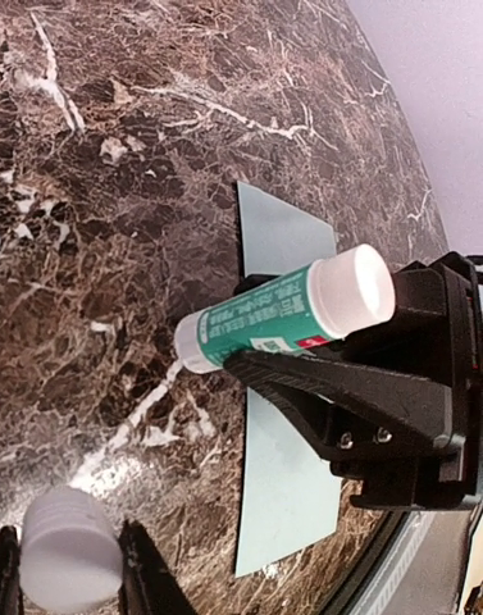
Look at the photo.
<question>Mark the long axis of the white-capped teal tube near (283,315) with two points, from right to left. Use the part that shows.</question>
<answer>(391,276) and (175,350)</answer>
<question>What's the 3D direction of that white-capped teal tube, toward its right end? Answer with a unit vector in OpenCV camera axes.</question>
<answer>[0.72, -0.27, -0.64]</answer>
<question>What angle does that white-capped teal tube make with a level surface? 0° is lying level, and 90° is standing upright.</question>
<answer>82 degrees</answer>
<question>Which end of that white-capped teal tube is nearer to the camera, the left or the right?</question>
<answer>the right end</answer>
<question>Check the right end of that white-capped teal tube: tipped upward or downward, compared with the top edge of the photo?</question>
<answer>upward</answer>
